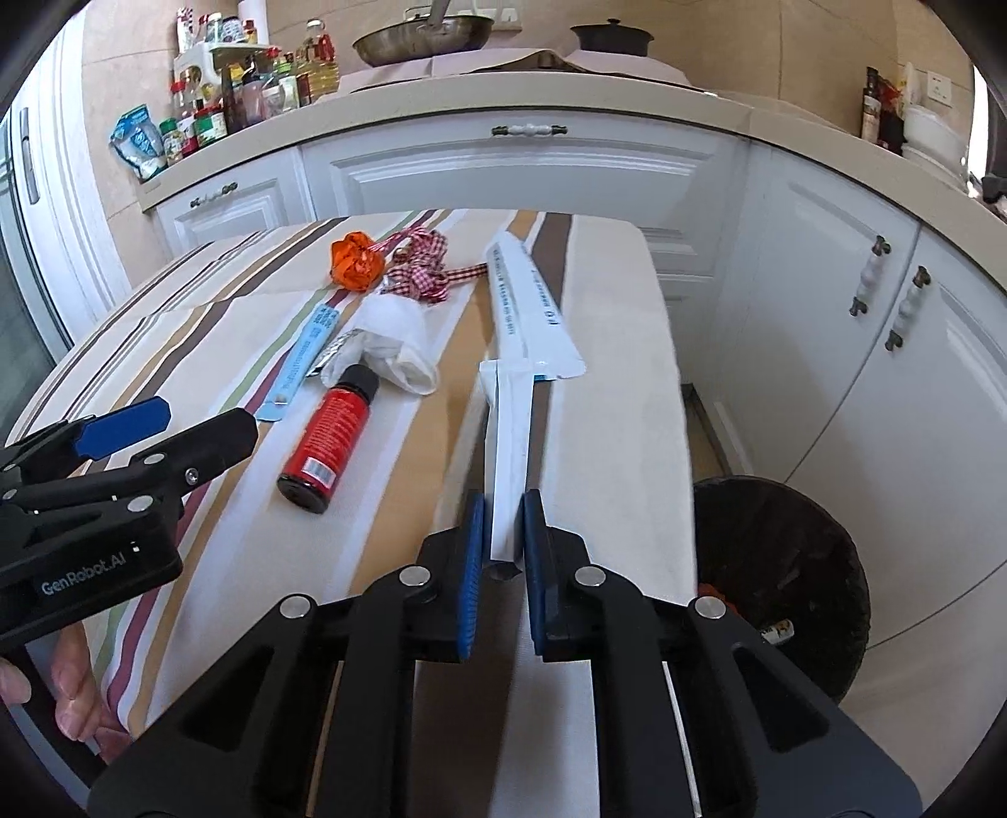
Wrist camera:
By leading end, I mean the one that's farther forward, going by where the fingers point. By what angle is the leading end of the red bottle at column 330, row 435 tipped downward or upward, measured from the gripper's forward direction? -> Upward by 29 deg.
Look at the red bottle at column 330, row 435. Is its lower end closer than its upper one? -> Yes.
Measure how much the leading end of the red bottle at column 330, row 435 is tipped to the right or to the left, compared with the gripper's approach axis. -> To the right by 7 deg.
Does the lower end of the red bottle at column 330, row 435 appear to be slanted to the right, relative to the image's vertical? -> No.
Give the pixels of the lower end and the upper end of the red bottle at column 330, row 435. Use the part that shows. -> column 297, row 505 and column 367, row 367
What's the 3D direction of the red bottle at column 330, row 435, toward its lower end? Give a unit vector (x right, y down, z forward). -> (-0.11, 0.70, -0.71)
